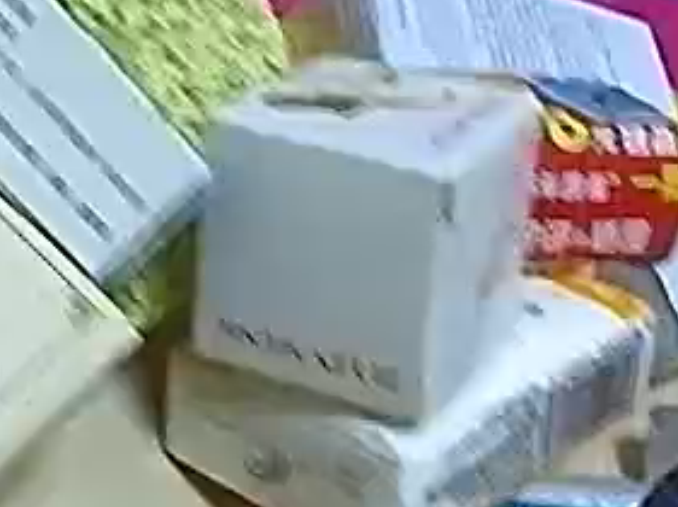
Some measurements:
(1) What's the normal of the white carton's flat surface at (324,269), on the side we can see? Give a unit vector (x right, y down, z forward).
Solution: [-0.45, 0.31, -0.83]
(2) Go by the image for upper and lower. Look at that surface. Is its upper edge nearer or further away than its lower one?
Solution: nearer
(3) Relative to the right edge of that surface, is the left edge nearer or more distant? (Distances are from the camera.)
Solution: more distant
